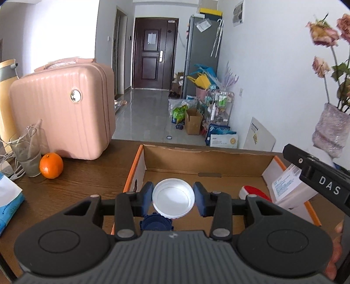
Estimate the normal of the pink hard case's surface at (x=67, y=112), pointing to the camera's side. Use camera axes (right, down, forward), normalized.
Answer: (0.06, 0.51, -0.86)
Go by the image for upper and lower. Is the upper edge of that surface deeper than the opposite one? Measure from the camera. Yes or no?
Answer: No
